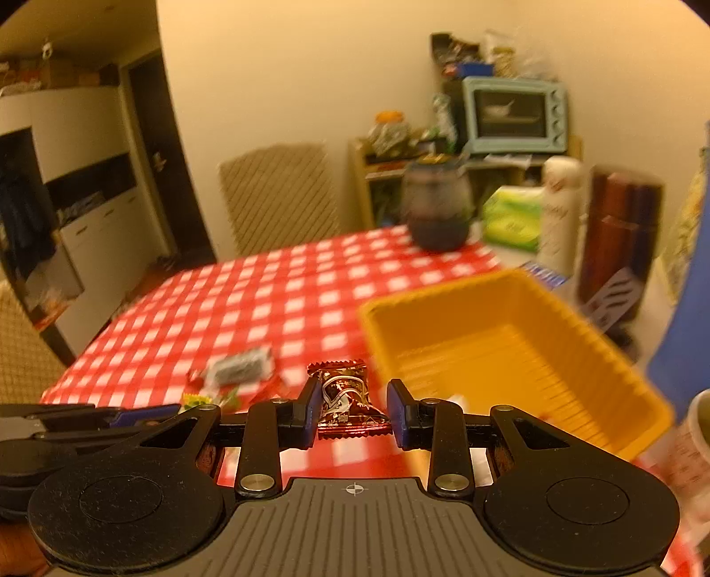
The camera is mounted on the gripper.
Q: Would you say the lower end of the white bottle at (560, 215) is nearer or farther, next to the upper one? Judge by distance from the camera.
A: farther
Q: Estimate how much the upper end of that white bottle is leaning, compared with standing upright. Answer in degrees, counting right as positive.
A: -1
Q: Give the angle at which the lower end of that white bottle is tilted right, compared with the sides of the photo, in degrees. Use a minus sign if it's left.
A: -4
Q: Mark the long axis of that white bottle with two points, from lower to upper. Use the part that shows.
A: (554, 273) and (562, 155)
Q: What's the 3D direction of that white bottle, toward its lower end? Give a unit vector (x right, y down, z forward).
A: x=0.17, y=0.86, z=0.49
